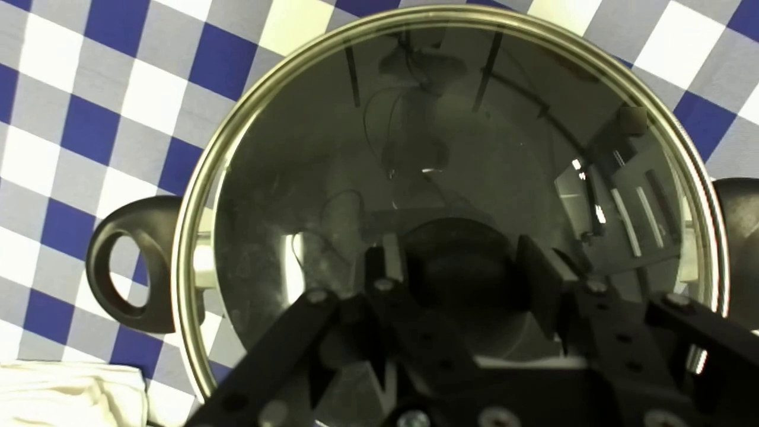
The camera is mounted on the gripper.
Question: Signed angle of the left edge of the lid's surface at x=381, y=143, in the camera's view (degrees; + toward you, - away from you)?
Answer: 0

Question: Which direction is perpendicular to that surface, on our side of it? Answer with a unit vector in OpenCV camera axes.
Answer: [0.00, 0.03, -1.00]

